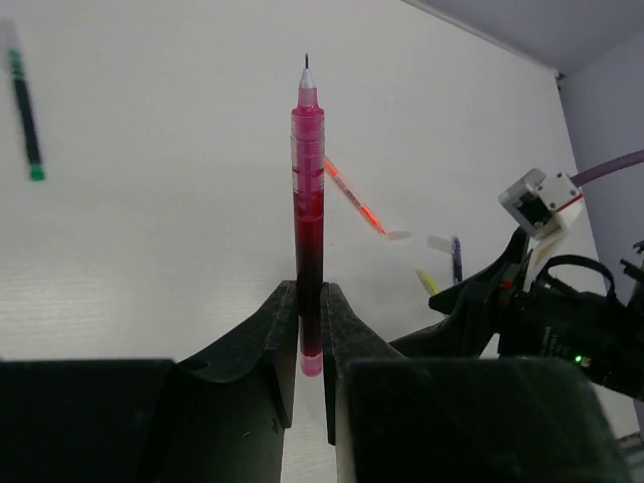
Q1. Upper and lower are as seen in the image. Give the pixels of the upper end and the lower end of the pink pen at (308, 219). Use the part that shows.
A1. (307, 54) and (309, 375)

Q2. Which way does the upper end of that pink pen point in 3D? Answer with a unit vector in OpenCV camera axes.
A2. [0.01, -0.85, -0.53]

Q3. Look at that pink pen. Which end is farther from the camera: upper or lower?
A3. Lower

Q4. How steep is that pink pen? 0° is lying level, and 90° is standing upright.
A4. 42°

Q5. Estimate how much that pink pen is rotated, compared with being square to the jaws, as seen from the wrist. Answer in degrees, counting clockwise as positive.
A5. 1

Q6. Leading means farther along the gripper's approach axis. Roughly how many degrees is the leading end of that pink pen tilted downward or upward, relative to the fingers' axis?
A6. Up by 72°

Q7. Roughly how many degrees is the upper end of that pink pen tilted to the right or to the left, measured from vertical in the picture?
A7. 0°

